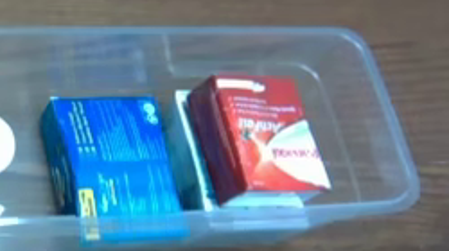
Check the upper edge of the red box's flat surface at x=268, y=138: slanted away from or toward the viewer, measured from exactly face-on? away
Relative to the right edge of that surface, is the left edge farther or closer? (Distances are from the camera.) closer
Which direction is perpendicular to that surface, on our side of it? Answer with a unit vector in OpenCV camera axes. x=0.68, y=-0.43, z=-0.59
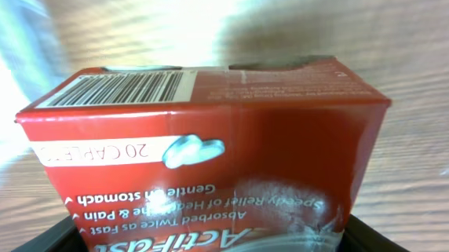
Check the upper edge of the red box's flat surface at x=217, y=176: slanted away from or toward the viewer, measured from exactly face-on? toward
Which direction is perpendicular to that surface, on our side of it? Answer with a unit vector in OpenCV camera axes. x=0.06, y=0.47, z=-0.88
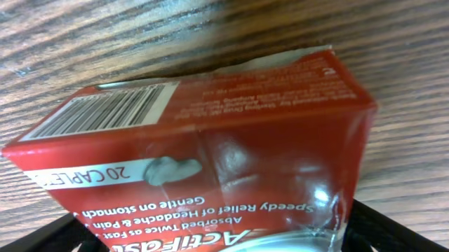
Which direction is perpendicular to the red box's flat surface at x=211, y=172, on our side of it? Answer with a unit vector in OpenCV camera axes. x=-0.03, y=0.59, z=-0.81
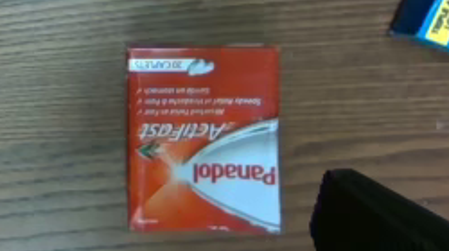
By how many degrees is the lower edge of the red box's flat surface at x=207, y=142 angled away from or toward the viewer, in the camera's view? away by 13°
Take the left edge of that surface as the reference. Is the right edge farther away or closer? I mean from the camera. farther away
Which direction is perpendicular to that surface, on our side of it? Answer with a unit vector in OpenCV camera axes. x=0.22, y=0.19, z=-0.96
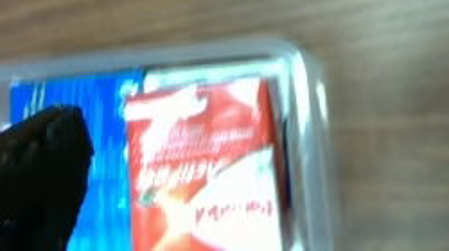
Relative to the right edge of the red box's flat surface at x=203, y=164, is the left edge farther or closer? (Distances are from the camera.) farther
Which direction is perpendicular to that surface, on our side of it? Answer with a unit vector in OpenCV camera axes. x=-0.20, y=0.15, z=-0.97
